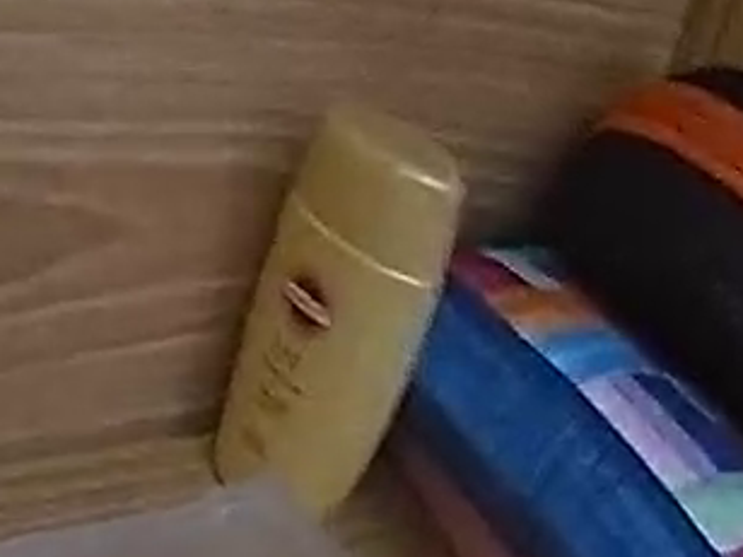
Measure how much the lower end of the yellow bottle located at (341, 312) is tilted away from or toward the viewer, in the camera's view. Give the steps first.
Ends: lower (274, 500); upper (402, 122)
Axis, upper to lower (right, down, forward): [-0.32, 0.86, 0.40]
Result: 26 degrees away.

